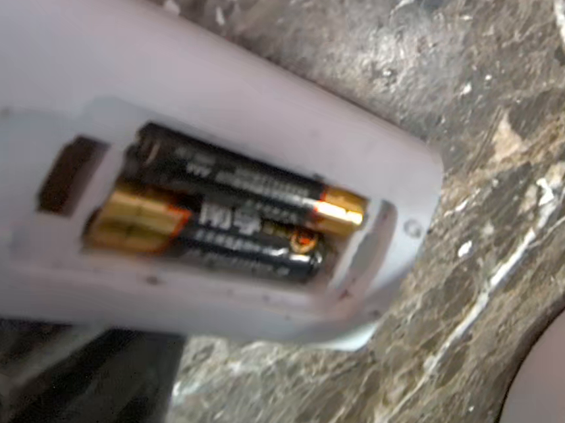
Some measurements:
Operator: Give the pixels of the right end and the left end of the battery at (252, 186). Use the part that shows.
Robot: (363, 222) and (129, 146)
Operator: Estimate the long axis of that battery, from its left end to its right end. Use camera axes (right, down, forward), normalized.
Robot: [0.84, 0.26, 0.47]
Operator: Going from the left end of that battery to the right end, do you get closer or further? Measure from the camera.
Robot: Further
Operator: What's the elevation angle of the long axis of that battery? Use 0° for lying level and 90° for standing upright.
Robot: 2°
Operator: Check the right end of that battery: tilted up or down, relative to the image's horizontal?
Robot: Down
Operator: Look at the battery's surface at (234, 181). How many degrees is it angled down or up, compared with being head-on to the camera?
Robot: Down by 30°
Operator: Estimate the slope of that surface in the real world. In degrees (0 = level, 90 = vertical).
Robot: 4°
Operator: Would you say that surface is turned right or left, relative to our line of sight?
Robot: Right
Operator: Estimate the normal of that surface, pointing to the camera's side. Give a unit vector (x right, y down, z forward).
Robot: [0.28, 0.53, -0.80]
